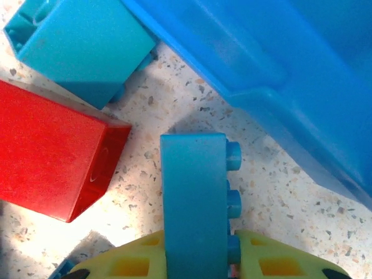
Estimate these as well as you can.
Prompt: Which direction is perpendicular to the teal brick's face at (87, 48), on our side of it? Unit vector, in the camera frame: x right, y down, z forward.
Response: x=0.53, y=0.55, z=-0.64

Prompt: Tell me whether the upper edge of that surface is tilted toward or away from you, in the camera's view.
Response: Toward me

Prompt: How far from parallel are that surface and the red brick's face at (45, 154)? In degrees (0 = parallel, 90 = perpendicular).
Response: 47 degrees

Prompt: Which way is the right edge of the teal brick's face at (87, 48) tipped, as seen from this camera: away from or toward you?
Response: Away from me

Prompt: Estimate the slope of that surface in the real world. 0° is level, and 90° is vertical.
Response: 47 degrees

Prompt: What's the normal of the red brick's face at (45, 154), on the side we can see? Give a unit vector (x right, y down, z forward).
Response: x=0.02, y=0.06, z=-1.00

